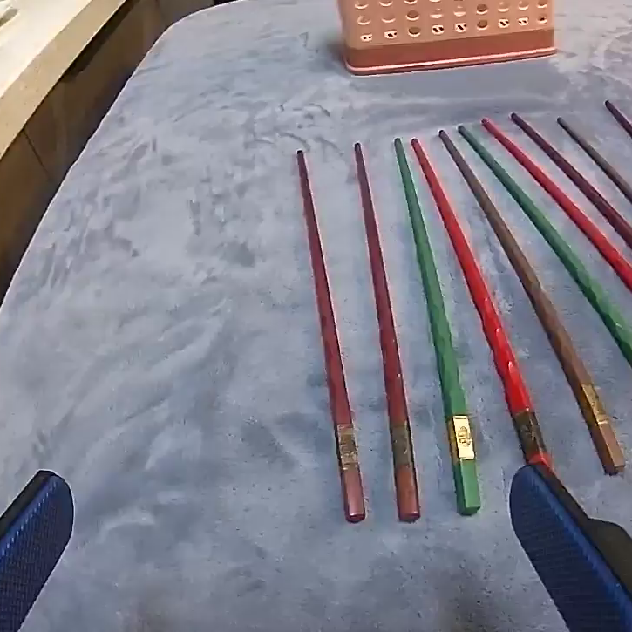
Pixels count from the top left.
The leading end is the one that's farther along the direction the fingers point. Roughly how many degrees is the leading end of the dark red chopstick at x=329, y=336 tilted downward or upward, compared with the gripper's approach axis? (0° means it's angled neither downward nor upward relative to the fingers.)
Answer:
Up by 33°.
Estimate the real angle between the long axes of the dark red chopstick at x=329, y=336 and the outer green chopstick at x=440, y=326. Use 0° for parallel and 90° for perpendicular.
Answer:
5°.
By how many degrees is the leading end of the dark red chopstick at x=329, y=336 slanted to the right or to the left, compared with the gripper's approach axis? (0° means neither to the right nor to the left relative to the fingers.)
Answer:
Left by 5°.
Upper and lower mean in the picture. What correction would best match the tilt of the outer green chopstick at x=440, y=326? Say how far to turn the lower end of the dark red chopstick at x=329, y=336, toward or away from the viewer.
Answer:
0°.
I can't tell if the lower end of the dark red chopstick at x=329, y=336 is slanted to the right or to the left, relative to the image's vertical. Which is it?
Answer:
Right.
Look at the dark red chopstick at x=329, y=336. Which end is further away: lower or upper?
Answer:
Upper.
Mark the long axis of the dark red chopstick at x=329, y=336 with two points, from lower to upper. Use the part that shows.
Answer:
x=356, y=521 and x=299, y=150
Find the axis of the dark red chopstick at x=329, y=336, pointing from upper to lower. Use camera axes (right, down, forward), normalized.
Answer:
(0.10, 0.75, -0.65)
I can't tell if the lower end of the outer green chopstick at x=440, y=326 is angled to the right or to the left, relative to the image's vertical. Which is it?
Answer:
Right.
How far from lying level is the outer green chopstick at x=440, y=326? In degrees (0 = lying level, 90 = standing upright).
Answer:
2°.
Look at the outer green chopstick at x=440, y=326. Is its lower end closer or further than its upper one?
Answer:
Closer.
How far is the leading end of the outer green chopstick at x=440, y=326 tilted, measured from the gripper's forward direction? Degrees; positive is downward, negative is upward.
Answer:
-34
